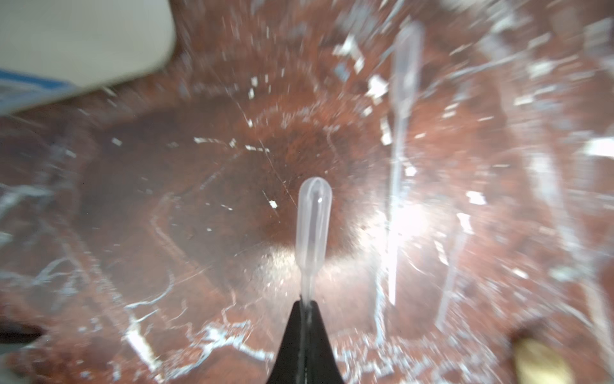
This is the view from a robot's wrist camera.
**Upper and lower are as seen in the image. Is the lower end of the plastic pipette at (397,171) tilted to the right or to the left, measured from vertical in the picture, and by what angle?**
To the left by 4 deg

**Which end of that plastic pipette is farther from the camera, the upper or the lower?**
The lower end

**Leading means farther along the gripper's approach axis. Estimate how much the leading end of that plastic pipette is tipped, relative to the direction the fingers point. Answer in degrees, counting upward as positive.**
75

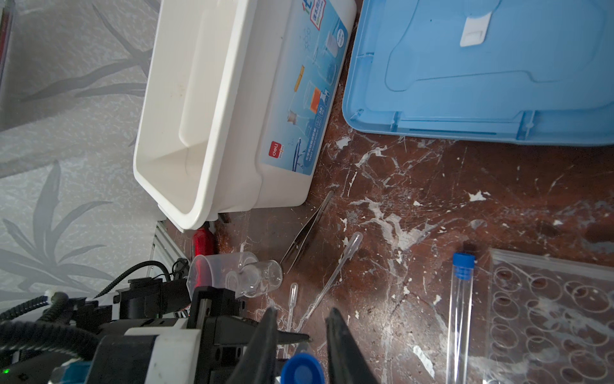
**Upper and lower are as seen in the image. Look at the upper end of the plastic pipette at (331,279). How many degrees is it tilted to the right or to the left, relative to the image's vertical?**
To the right by 33 deg

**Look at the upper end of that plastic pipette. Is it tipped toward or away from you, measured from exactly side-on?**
Toward me

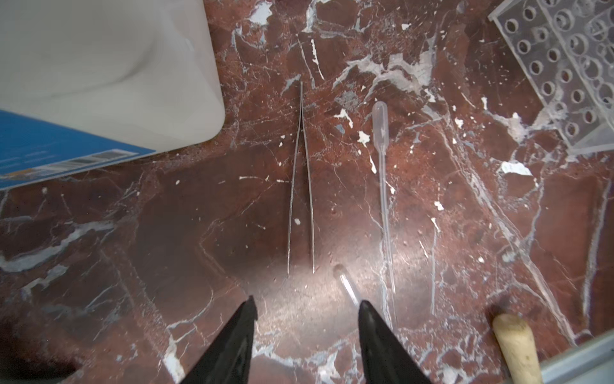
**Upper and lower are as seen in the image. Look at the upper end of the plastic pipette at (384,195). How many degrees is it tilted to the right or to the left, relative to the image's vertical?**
To the left by 4 deg

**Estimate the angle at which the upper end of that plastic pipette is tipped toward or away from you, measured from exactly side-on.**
Toward me by 5 deg

